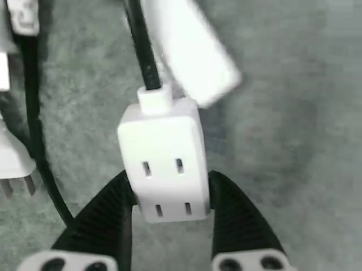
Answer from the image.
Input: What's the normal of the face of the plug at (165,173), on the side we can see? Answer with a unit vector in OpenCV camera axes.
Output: (0.01, 0.42, -0.91)
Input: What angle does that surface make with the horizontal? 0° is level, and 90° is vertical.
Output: 4°
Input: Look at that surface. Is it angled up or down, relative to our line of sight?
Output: Down
